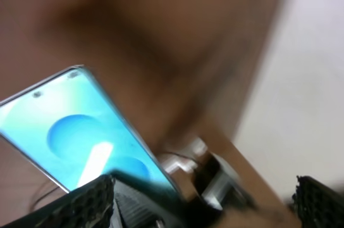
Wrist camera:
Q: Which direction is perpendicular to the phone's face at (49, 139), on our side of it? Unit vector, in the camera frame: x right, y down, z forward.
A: x=0.28, y=0.34, z=-0.90
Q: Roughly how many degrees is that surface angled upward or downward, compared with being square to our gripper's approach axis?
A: 5 degrees upward.
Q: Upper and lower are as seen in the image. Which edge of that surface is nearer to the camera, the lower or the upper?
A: The upper edge.
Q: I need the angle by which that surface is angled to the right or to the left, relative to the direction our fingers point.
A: 25 degrees to the right.
